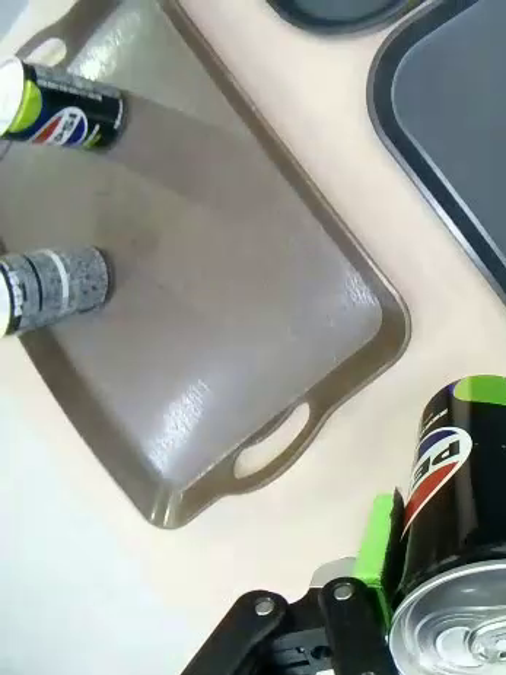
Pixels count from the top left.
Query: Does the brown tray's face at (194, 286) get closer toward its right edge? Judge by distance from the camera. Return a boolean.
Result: true
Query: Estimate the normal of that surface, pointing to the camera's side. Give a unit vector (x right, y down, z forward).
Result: x=-0.41, y=0.21, z=-0.89
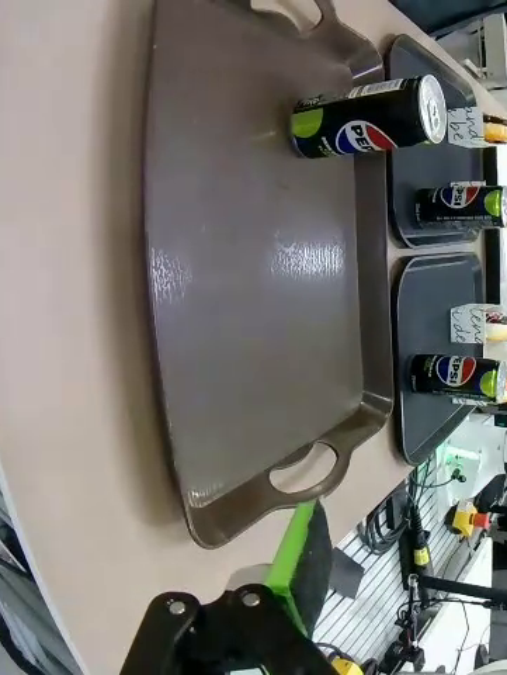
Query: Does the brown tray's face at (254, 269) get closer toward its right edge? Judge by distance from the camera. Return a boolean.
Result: false
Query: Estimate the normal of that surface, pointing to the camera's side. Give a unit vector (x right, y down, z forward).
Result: x=0.74, y=0.02, z=-0.67
